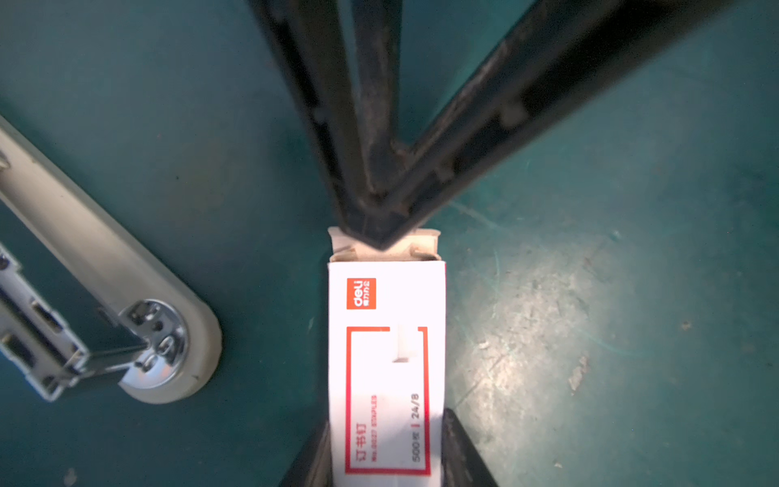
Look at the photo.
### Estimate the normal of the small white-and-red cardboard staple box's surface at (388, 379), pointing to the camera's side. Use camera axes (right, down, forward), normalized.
x=-0.01, y=-0.15, z=-0.99

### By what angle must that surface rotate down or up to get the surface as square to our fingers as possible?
Turn it down by 33°

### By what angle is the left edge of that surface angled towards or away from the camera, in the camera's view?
Away from the camera by 1°

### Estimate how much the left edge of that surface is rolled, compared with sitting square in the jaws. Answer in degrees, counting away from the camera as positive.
2

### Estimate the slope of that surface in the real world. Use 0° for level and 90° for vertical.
1°

